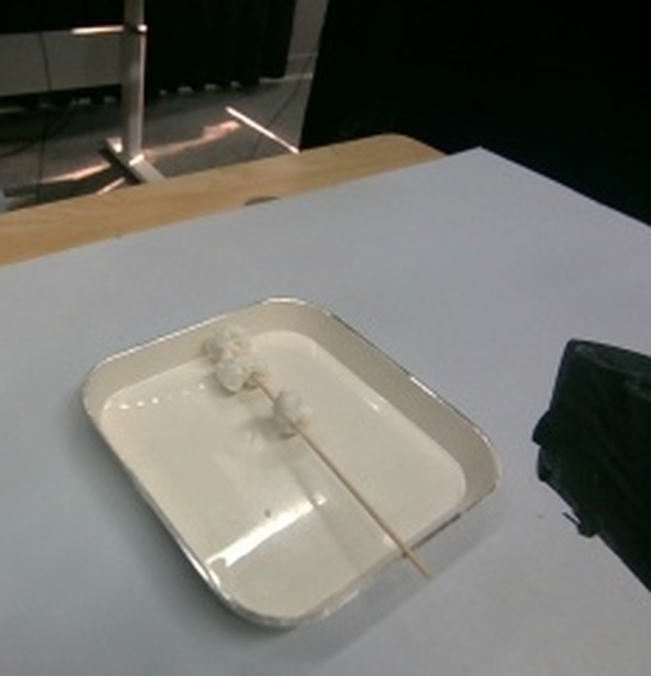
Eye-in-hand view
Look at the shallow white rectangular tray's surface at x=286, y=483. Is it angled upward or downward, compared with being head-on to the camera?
Up.

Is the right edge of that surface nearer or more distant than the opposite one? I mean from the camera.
More distant.

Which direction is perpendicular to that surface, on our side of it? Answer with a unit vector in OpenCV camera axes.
[0.23, -0.76, -0.62]

